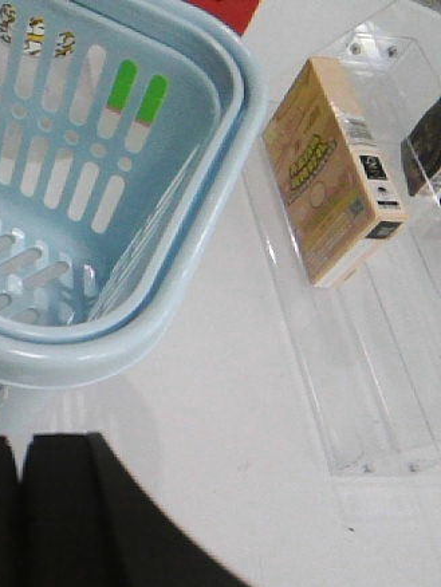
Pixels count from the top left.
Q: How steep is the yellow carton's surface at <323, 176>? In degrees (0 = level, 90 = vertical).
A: 90 degrees
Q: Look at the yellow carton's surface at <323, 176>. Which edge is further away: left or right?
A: left
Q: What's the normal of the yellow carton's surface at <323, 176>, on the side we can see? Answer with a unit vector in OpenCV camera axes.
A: [-0.89, -0.03, -0.45]
